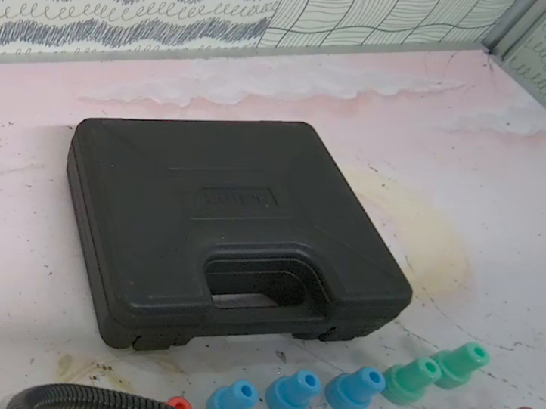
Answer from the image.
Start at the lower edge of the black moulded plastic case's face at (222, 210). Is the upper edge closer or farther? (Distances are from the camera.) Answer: Farther.
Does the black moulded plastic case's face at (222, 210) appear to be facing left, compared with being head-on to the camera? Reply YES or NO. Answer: NO
